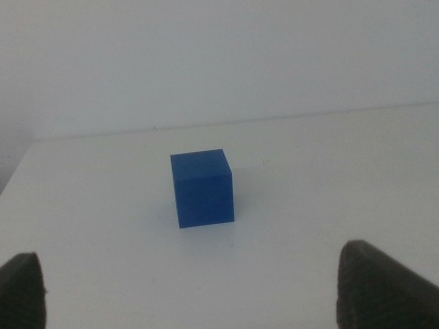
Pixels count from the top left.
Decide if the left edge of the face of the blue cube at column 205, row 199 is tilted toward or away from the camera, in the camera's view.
toward the camera
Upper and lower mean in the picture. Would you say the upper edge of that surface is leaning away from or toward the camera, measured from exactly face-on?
toward the camera
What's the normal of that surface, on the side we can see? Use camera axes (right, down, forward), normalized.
x=0.18, y=0.59, z=-0.79
